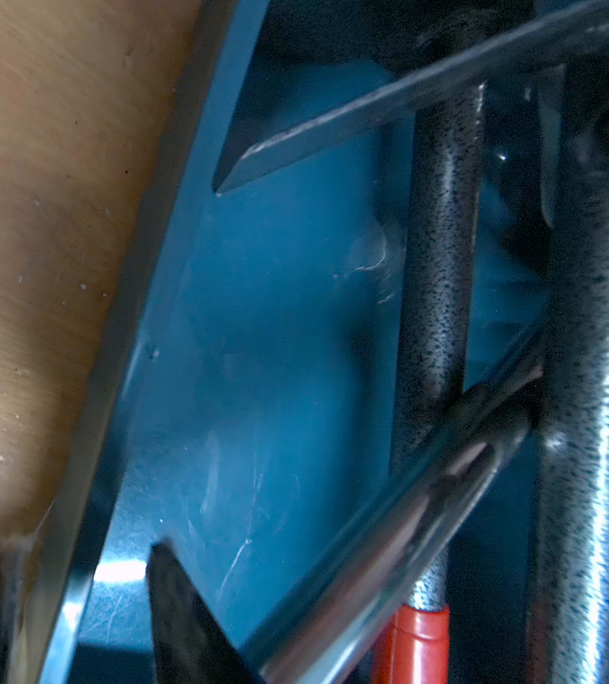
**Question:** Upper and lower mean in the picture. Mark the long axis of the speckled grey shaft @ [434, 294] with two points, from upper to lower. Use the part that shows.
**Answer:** [455, 90] and [415, 477]

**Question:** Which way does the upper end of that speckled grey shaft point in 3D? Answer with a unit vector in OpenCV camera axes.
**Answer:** (0.07, -1.00, -0.03)

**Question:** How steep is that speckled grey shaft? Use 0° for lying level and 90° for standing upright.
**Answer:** 4°.

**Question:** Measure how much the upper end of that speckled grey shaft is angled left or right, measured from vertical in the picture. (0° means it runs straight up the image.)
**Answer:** Right by 6°.

